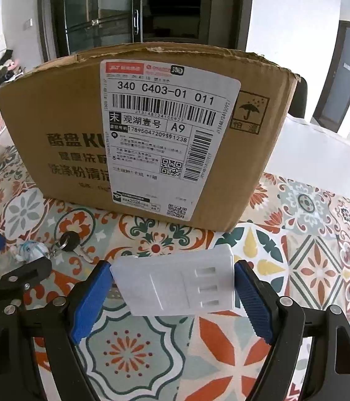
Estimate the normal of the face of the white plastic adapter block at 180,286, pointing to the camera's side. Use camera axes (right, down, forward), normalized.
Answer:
(-0.07, 0.27, -0.96)
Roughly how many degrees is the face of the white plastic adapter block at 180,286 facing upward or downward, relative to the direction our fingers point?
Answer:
Downward by 4°
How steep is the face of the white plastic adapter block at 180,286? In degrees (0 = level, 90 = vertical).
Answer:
55°
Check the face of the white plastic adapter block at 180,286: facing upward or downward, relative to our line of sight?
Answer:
Downward
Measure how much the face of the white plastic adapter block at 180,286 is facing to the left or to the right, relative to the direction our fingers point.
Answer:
To the left by 5°
